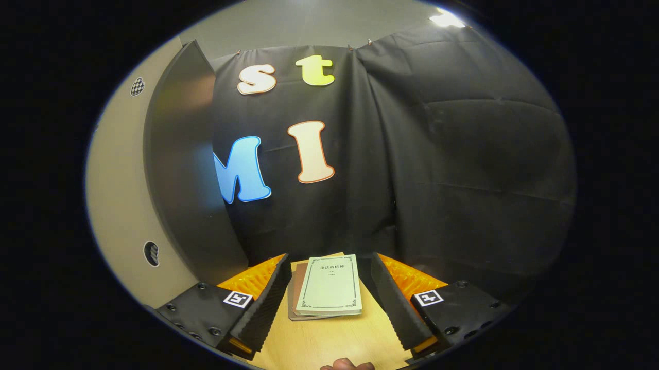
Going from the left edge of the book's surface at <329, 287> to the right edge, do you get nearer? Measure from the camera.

yep

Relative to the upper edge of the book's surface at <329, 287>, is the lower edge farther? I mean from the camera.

nope

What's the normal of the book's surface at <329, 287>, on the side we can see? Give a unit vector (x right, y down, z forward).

(-0.16, -0.95, -0.26)

